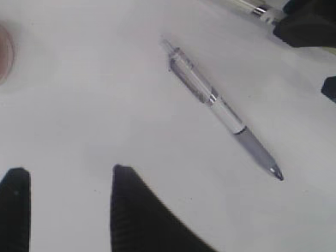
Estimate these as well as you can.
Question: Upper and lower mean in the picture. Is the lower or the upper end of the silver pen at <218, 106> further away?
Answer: the lower end

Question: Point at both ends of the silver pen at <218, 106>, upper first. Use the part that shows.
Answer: <160, 42> and <283, 179>

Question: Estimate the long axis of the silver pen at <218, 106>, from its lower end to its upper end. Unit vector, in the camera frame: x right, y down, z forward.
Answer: x=-0.63, y=-0.72, z=-0.27

